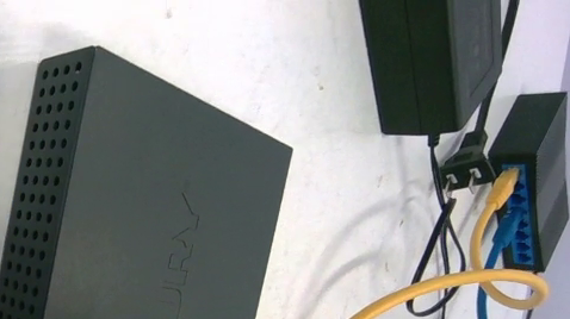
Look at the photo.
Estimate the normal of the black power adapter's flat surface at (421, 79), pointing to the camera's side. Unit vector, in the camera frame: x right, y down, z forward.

x=-0.41, y=0.54, z=-0.73

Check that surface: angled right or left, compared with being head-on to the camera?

Left

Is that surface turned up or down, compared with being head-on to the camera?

Down

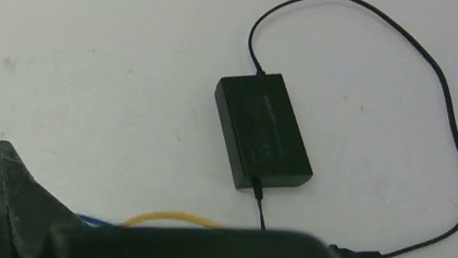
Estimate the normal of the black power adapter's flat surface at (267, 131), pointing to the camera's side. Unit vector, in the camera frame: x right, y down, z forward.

x=0.22, y=-0.41, z=-0.88

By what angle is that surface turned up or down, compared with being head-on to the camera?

Up by 25°

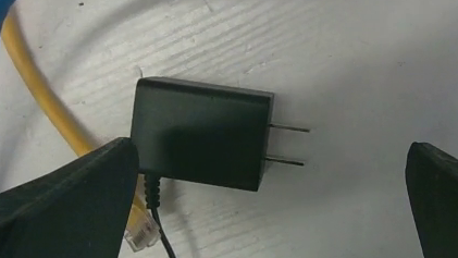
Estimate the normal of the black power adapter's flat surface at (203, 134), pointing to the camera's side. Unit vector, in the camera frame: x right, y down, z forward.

x=-0.14, y=0.18, z=-0.97

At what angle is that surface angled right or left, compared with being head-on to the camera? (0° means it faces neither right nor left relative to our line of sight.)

Left by 11°

